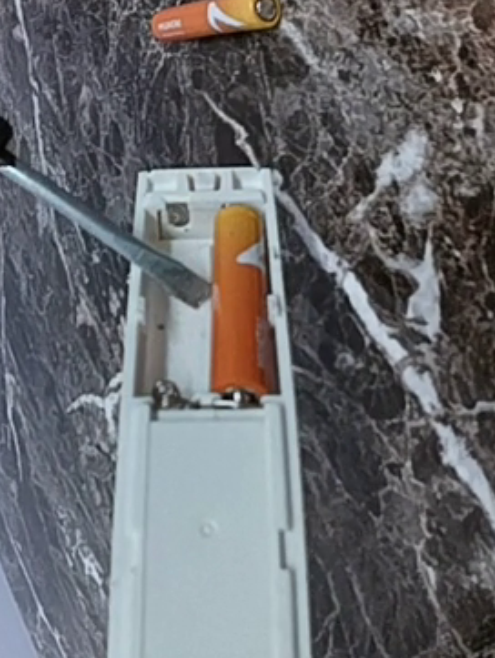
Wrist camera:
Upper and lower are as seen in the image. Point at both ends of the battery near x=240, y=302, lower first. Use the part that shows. x=242, y=399 and x=238, y=206
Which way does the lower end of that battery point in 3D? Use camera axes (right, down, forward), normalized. [0.02, 0.84, -0.54]
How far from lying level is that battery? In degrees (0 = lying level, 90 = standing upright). 30 deg
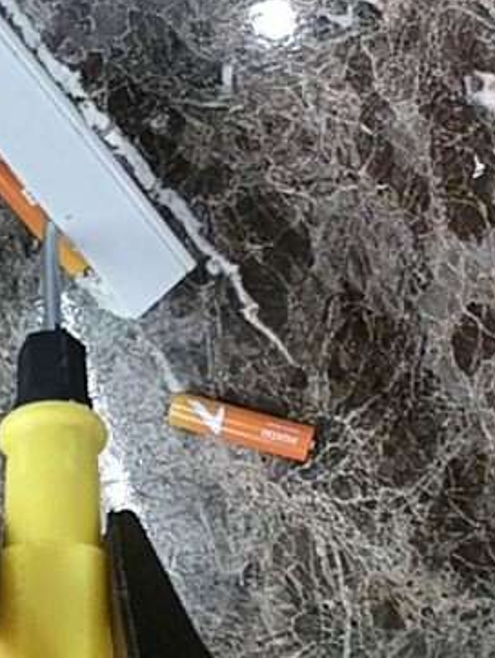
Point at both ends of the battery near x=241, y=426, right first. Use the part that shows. x=312, y=445 and x=170, y=406
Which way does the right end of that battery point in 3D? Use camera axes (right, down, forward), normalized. [0.96, 0.23, -0.15]
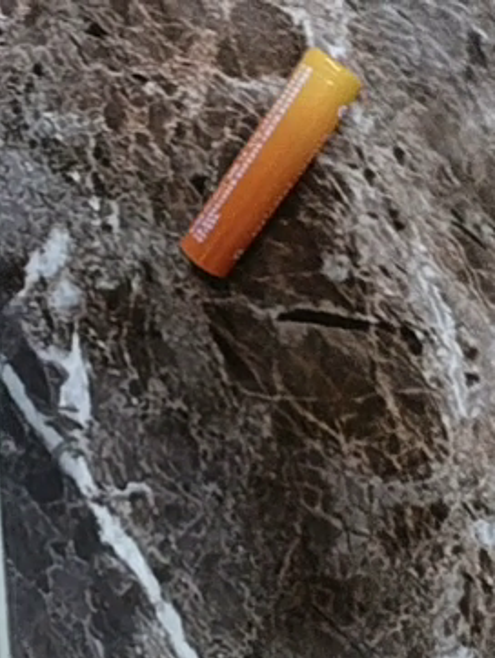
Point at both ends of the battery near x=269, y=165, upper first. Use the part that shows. x=340, y=64 and x=196, y=264
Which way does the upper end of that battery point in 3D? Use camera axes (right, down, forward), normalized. [0.65, -0.71, -0.29]
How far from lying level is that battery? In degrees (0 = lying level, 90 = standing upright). 4 deg
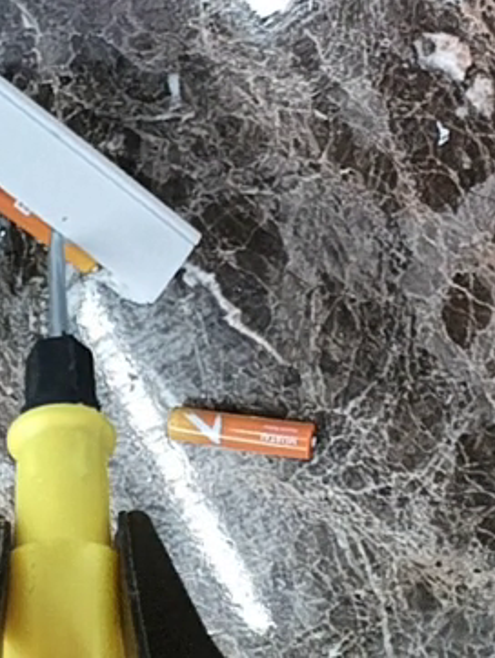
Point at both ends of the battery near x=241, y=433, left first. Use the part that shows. x=168, y=420 and x=315, y=444
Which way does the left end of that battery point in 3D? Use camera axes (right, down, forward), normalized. [-0.97, -0.12, 0.20]
